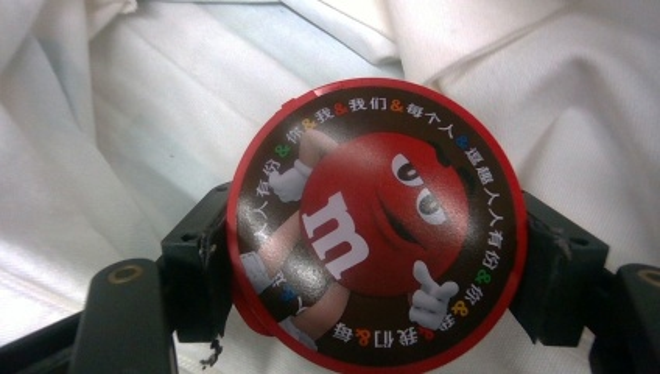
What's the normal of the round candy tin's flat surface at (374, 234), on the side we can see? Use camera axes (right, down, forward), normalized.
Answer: [-0.02, -0.16, -0.99]
